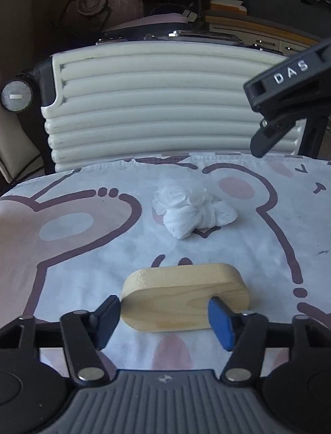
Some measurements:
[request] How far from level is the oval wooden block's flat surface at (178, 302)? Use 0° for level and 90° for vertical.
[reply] 81 deg
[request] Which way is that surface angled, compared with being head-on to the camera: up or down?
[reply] down
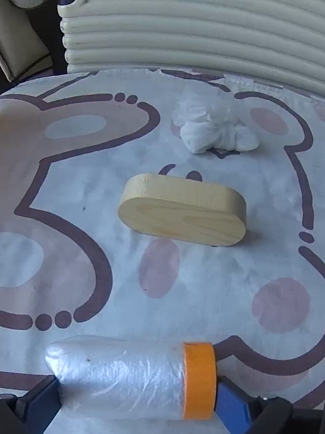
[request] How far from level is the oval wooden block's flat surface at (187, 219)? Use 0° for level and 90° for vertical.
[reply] 86 deg
